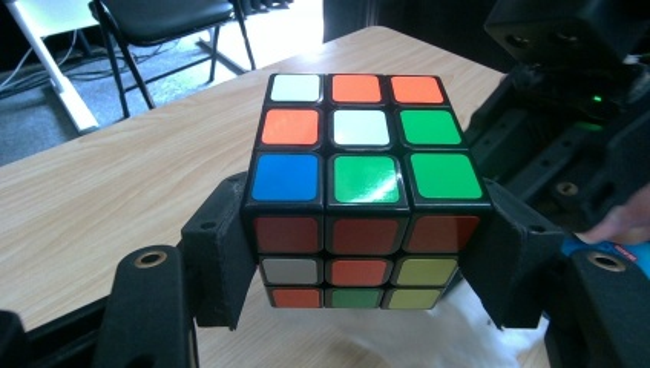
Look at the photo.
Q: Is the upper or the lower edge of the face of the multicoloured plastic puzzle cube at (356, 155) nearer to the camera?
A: lower
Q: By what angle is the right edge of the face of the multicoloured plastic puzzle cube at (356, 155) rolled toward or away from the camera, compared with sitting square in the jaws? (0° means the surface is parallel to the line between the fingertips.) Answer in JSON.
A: {"direction": "away", "degrees": 1}
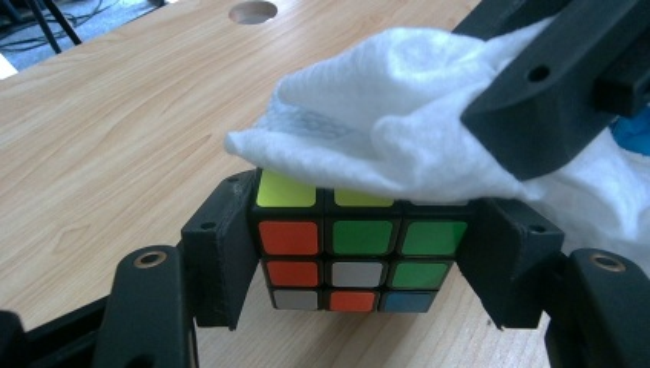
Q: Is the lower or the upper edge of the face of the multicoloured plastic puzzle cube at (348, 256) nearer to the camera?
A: upper
